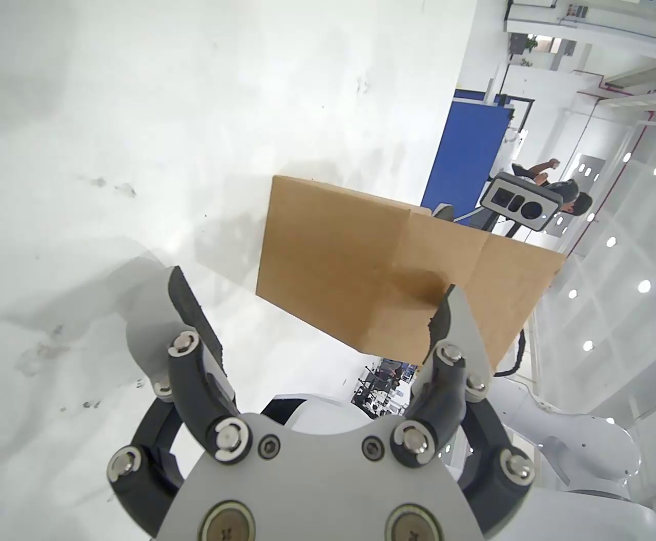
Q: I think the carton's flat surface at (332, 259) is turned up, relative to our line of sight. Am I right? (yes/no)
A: No.
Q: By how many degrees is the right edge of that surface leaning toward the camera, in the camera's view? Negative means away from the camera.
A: 26
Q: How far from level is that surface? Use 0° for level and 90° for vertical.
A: 89°.
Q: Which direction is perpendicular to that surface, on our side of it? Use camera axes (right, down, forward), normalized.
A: x=-0.45, y=0.19, z=-0.87
